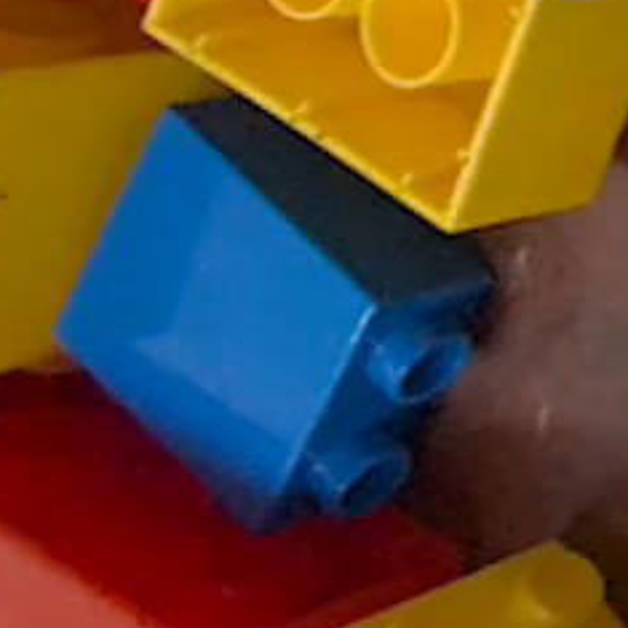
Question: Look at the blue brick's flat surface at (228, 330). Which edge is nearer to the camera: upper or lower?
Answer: Upper

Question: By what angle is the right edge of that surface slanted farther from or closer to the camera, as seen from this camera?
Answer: Closer by 52 deg

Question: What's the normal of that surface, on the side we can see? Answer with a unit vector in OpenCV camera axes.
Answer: x=-0.76, y=0.16, z=-0.63

